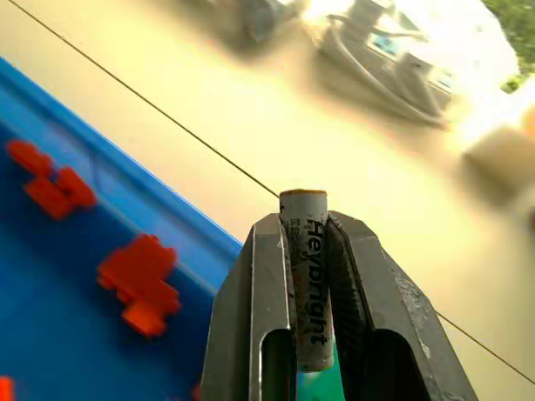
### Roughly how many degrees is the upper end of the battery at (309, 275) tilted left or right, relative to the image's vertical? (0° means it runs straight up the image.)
6° left

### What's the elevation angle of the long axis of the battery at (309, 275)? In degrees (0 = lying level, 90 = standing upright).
20°

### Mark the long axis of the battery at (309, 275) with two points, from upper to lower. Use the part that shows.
(300, 189) and (319, 371)

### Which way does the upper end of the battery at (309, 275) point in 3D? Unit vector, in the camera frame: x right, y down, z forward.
x=-0.09, y=-0.99, z=0.12

